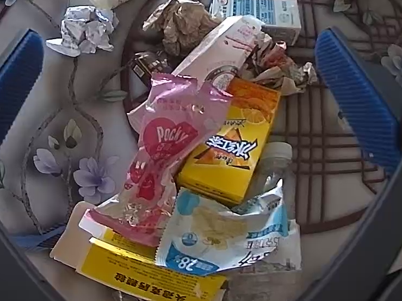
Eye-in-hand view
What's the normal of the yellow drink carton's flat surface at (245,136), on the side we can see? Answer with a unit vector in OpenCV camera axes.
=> x=0.16, y=-0.50, z=-0.85
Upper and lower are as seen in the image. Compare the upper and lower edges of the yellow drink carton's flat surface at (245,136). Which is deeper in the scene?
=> The upper edge.
